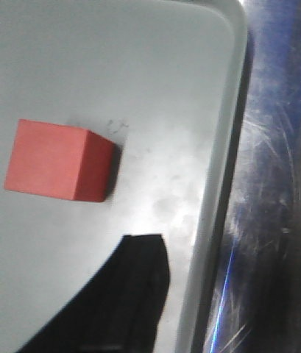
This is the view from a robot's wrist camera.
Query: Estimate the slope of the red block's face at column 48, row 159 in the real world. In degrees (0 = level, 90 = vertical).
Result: 2°
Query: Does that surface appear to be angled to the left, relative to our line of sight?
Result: yes
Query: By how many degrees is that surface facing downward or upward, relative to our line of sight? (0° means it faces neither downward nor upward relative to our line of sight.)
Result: up by 7°
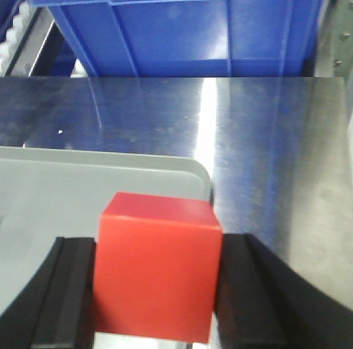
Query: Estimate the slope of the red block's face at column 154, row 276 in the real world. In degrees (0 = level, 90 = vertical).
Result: 49°
